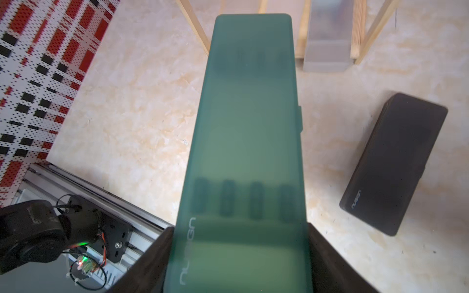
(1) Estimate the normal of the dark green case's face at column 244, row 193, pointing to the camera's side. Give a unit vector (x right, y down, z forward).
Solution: (-0.05, -0.40, -0.91)
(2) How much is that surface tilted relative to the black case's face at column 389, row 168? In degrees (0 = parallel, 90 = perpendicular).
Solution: 14 degrees
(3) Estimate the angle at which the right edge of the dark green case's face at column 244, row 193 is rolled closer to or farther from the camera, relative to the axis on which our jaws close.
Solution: Closer by 3 degrees
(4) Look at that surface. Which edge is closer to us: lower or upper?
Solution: Lower
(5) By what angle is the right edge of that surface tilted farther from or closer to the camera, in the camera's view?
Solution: 0 degrees
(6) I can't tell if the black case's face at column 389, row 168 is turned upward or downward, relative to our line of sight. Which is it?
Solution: Up
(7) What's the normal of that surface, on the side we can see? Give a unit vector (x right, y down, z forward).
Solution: (-0.25, -0.26, -0.93)
